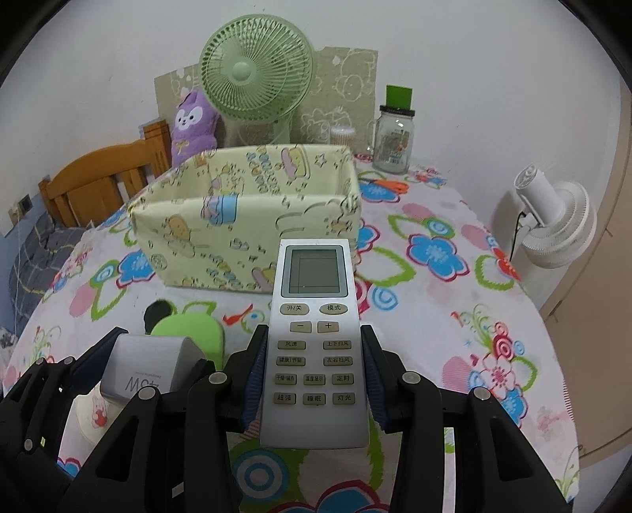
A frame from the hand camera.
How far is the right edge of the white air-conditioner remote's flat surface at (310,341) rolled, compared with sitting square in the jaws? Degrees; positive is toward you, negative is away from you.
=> 3
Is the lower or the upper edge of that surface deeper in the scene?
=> the upper edge
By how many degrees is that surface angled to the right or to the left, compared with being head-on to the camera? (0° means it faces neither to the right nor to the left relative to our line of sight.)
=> 4 deg to the left
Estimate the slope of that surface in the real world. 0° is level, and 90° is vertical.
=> 5 deg
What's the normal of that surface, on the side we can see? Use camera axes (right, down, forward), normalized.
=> x=-0.04, y=-0.71, z=-0.70
